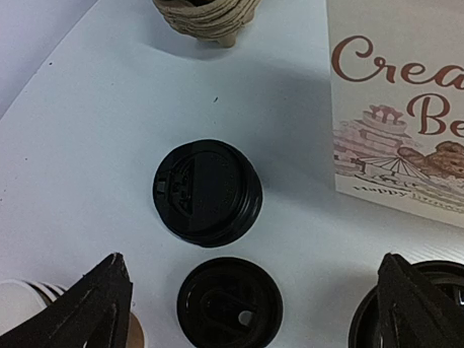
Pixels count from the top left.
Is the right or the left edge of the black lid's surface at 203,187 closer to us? Right
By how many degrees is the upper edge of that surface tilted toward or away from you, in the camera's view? Away by 20°
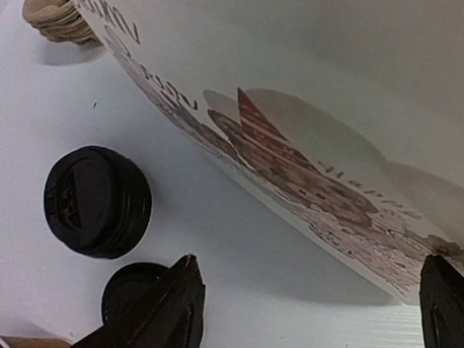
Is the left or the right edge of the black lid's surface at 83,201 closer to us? Right
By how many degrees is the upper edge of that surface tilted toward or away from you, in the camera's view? Away by 15°
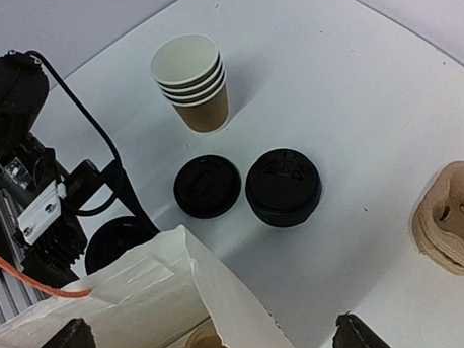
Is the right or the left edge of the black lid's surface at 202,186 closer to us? Right
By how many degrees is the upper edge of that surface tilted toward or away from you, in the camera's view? Away by 22°
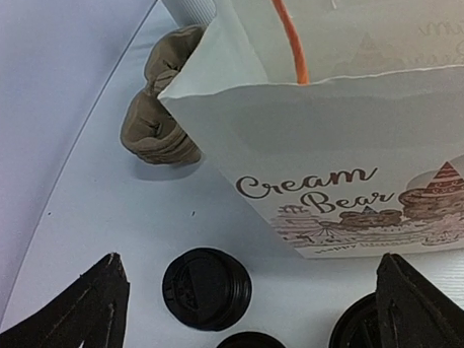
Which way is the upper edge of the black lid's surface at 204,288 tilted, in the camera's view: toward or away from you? Away
